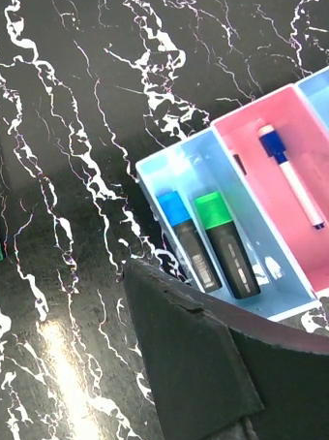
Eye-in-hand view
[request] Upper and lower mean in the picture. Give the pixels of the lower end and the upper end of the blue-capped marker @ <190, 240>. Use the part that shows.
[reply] <215, 290> and <167, 193>
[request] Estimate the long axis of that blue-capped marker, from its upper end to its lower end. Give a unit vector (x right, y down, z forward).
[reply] x=0.42, y=0.91, z=0.07
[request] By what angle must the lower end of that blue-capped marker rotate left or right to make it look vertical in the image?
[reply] turn it 26 deg left
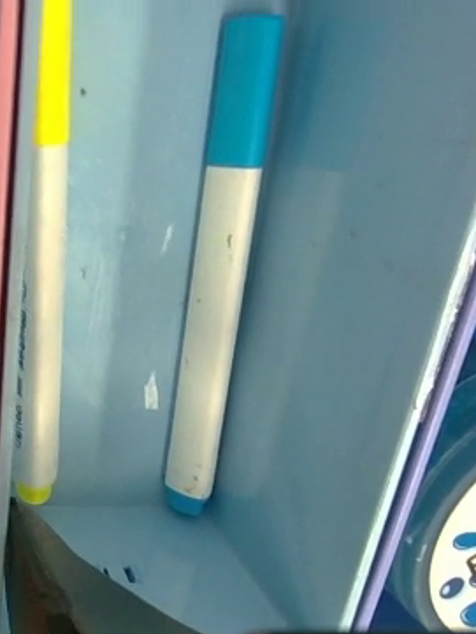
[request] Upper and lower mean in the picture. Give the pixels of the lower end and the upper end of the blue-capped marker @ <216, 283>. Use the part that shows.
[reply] <184, 514> and <253, 14>
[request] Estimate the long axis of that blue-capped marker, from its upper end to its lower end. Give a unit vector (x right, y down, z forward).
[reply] x=-0.11, y=0.97, z=0.23
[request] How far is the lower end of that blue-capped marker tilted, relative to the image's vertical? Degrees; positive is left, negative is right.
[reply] 8
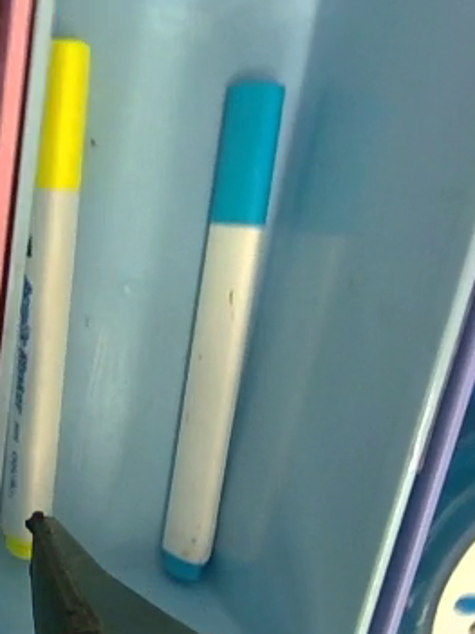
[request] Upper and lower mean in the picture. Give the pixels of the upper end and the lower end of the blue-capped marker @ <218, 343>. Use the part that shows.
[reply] <256, 80> and <182, 580>
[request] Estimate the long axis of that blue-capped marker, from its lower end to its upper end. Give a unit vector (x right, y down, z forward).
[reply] x=0.12, y=-0.99, z=-0.09
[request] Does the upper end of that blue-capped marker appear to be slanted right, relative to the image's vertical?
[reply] yes
